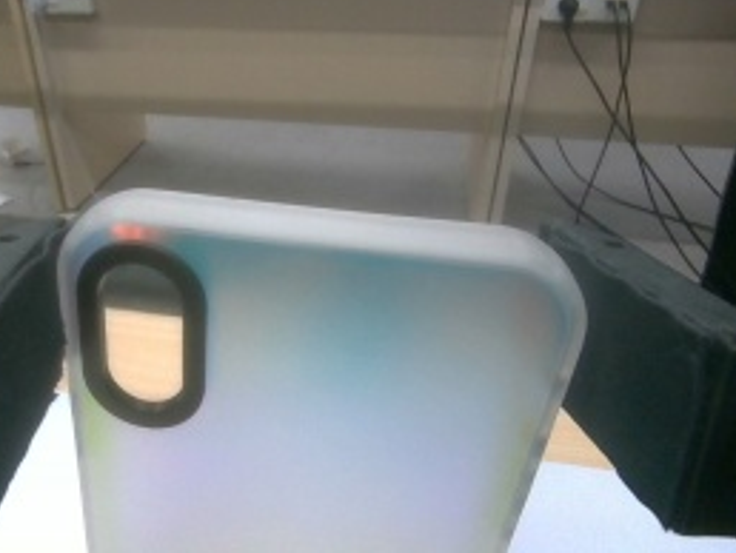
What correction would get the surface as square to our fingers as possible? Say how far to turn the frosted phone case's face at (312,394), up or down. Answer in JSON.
{"turn": "up", "degrees": 4}
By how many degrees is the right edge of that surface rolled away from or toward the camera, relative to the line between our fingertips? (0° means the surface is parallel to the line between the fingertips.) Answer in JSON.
{"direction": "toward", "degrees": 6}
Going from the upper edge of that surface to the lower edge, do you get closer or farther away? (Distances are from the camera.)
farther away
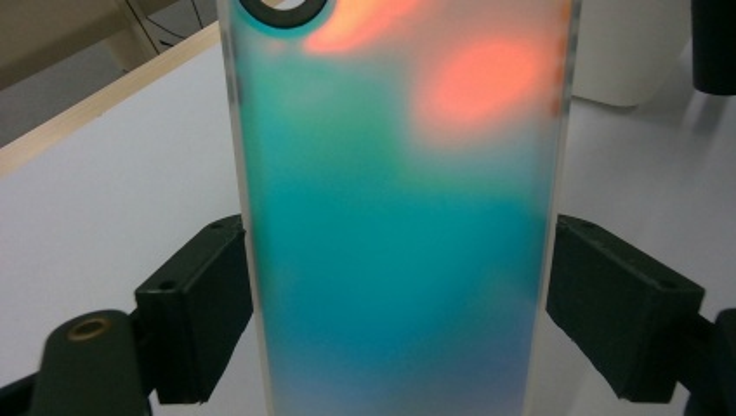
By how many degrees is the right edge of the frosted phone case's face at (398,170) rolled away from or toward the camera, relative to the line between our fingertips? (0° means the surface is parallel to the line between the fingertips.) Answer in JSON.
{"direction": "toward", "degrees": 1}
